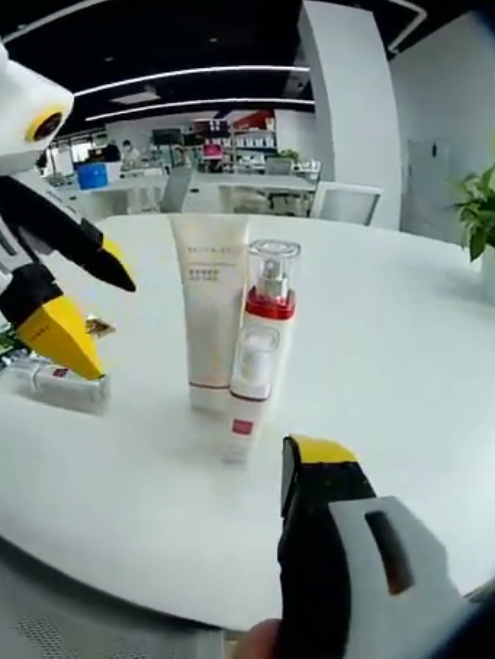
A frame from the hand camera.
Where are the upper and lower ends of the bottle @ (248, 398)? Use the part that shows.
(257, 333) and (235, 462)
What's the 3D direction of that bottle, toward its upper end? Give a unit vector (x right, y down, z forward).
x=0.07, y=-0.90, z=-0.44
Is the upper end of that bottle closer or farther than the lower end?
closer
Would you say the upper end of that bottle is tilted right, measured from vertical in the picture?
yes
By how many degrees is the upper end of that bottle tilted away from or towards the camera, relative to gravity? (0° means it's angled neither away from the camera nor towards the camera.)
away by 5 degrees
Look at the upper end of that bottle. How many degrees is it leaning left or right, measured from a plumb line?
left by 1 degree
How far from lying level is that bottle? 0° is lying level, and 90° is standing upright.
84 degrees
